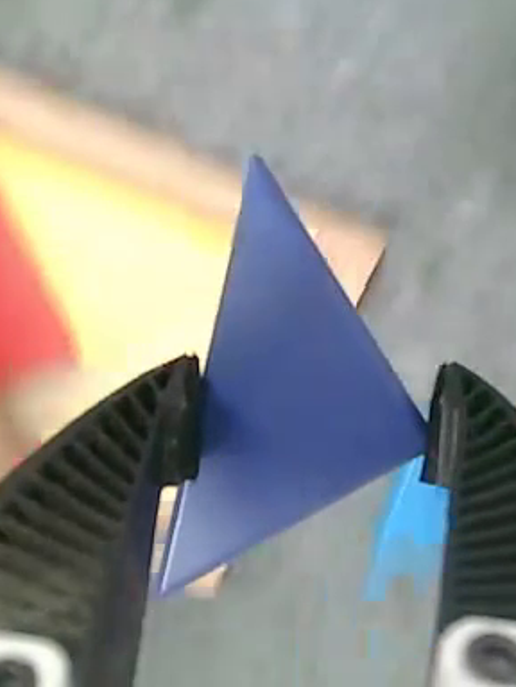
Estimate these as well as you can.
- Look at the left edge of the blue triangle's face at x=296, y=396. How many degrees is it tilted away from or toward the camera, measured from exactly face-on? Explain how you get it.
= Normal (right, down, forward): (-0.13, 0.14, -0.98)
Result: 5 degrees away
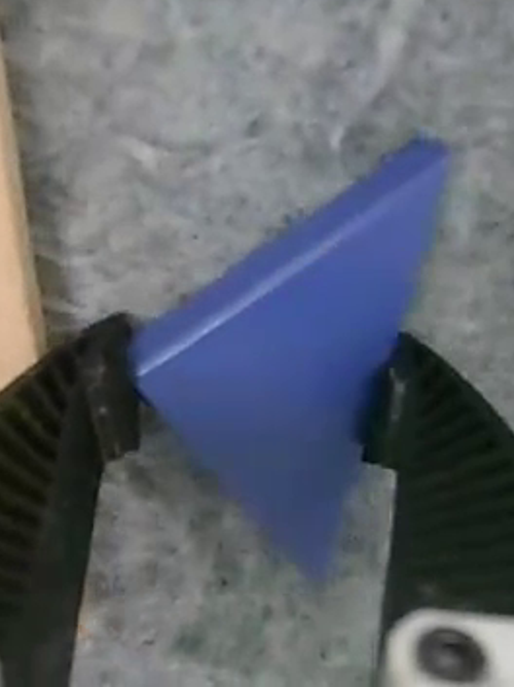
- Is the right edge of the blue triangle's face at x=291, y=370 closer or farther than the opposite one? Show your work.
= Normal (right, down, forward): (0.15, 0.55, -0.82)
Result: farther
